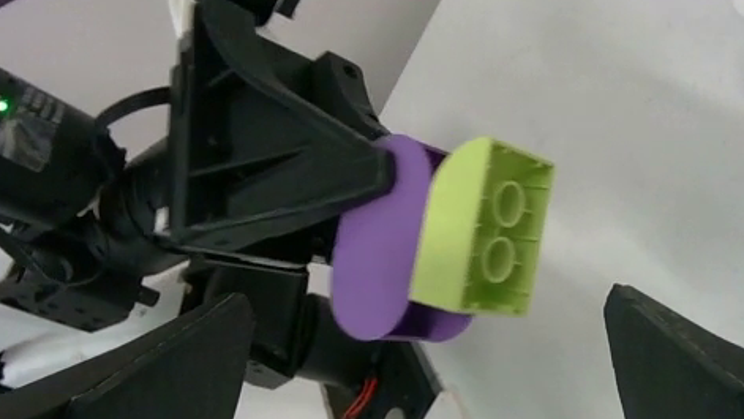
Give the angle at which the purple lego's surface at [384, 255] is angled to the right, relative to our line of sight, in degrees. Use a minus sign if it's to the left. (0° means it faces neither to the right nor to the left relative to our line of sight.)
-50
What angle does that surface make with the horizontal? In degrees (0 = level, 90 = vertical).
18 degrees
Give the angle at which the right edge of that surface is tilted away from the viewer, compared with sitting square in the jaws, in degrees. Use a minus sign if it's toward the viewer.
-43
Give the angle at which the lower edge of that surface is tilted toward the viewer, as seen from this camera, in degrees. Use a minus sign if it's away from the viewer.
10
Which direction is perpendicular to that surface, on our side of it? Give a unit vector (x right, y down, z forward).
[-0.77, -0.16, -0.62]
